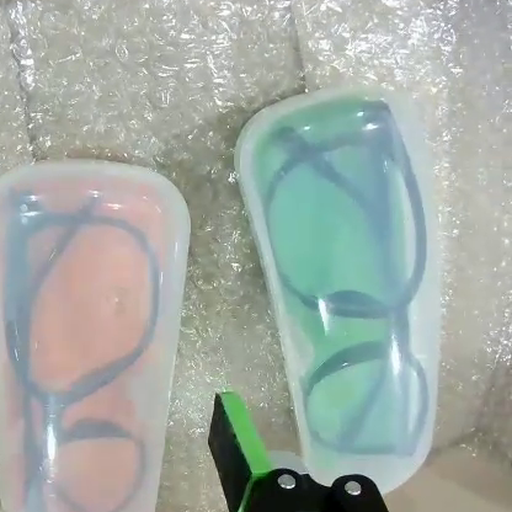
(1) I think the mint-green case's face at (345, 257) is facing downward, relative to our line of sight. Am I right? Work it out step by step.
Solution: Normal (right, down, forward): [0.19, 0.26, -0.95]
Result: Yes
